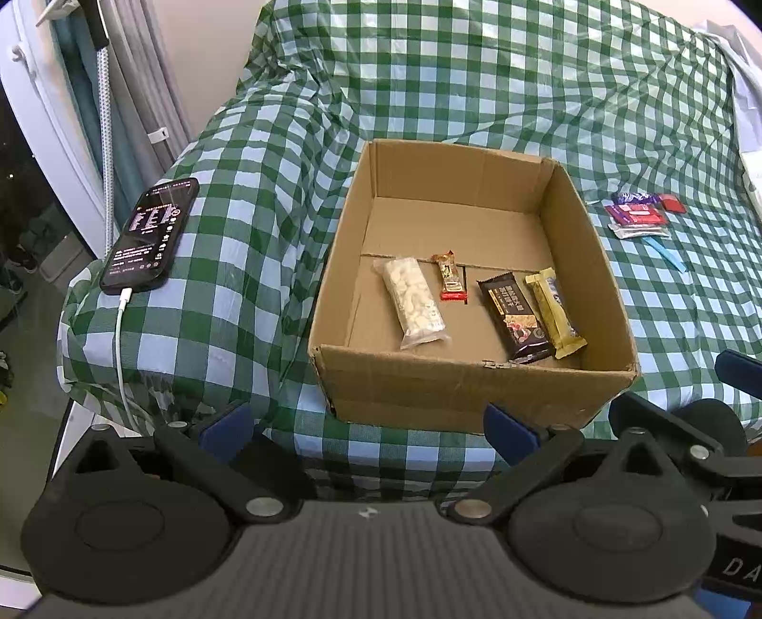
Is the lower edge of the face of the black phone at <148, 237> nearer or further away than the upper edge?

nearer

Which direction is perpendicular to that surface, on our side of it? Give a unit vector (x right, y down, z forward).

x=0.05, y=-0.60, z=-0.80

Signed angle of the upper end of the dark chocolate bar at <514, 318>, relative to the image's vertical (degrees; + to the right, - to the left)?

-26

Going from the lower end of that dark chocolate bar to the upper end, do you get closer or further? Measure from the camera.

further

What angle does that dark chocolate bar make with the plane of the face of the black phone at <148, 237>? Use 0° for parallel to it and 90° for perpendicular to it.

2 degrees

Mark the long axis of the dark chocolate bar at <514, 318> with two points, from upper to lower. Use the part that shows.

<492, 273> and <535, 363>

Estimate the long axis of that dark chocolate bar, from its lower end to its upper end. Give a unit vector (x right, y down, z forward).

x=-0.18, y=-0.77, z=0.61

